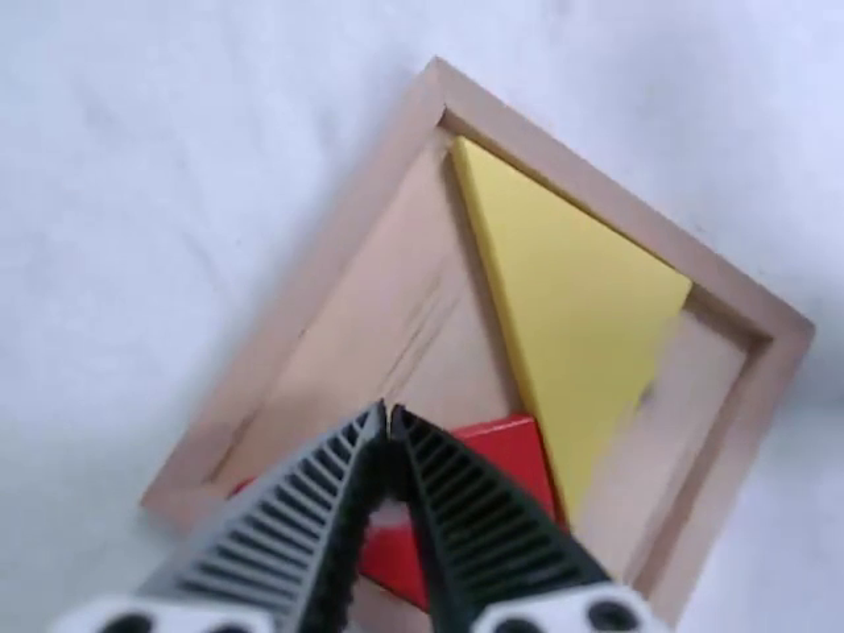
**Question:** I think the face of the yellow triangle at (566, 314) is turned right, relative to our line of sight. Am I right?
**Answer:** Yes.

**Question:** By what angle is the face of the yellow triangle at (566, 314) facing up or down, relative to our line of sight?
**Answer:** Up by 6°.

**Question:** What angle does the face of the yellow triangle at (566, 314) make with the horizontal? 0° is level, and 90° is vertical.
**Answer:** 2°.

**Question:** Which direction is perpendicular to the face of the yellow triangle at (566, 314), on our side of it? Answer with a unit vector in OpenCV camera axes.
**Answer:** [0.20, -0.09, -0.98]

